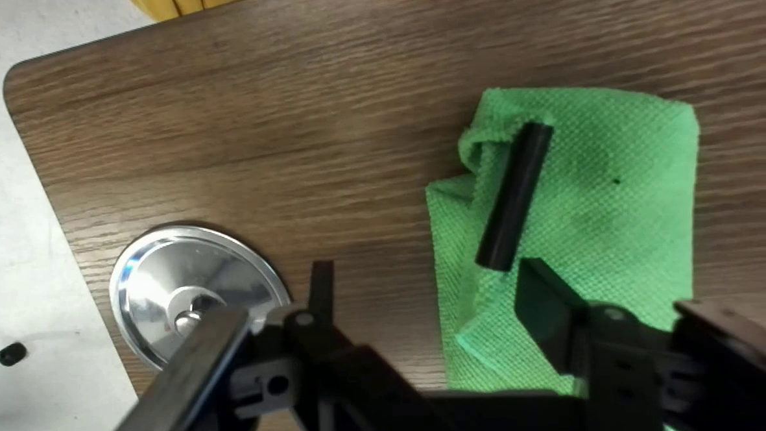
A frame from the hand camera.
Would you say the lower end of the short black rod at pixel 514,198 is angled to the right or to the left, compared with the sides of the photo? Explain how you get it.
Ends: lower 491,269; upper 539,123
Result: to the left

